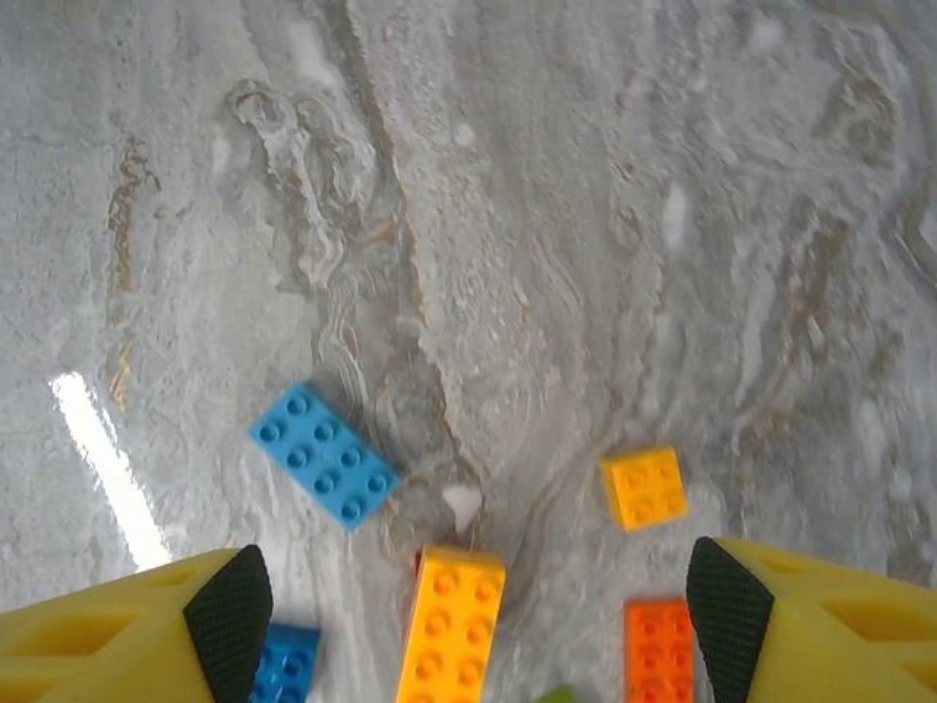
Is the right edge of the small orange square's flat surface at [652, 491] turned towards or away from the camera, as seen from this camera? away
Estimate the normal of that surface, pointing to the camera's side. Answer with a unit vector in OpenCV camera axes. [0.09, -0.08, -0.99]
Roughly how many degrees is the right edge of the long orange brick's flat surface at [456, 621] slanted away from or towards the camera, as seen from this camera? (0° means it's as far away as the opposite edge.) 7° away
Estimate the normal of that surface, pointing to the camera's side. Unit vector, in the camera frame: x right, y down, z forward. [0.13, -0.05, -0.99]
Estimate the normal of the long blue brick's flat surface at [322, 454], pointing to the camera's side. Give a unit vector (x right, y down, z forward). [0.14, -0.04, -0.99]
